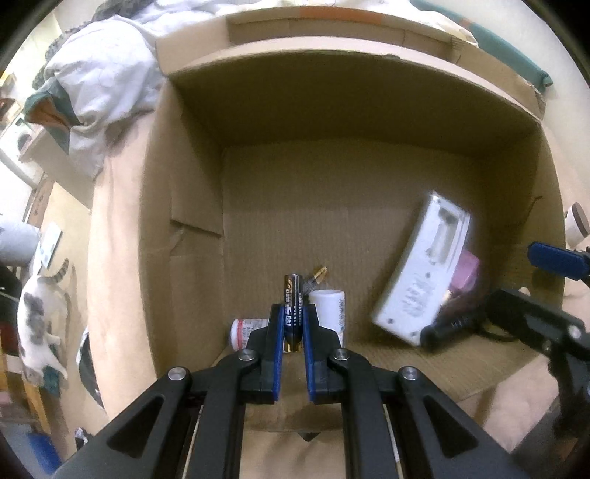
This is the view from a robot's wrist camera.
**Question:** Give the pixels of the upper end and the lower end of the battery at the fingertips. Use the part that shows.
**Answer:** column 293, row 273 and column 293, row 352

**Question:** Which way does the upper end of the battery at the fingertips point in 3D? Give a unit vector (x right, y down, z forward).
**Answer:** (-0.01, -0.97, 0.23)

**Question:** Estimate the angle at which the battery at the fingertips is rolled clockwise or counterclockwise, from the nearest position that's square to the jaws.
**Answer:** 1 degree CCW

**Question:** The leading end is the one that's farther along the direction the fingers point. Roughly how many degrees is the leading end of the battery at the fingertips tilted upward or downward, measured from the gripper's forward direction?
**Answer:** 64 degrees up

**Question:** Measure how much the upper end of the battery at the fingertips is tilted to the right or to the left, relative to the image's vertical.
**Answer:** 0 degrees

